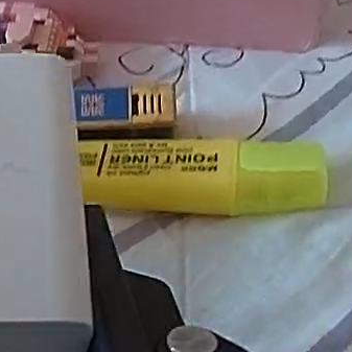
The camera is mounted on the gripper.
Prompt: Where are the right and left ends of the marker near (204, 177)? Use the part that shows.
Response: (330, 181) and (77, 171)

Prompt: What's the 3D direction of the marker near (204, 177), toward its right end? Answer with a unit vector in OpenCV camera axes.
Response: x=0.99, y=0.06, z=-0.12

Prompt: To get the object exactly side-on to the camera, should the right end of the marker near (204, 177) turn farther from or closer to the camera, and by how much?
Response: turn it farther from the camera by 4 degrees

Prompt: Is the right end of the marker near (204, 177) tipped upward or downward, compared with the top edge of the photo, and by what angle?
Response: downward by 2 degrees

